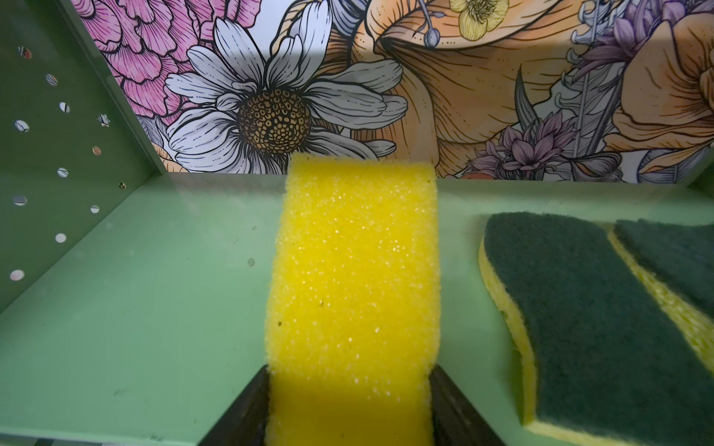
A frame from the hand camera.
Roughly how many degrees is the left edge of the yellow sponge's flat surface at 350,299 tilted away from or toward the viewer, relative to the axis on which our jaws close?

Away by 2°.

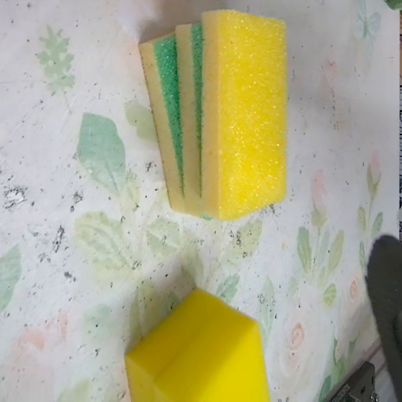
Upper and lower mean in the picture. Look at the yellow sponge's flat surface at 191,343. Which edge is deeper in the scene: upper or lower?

Upper.

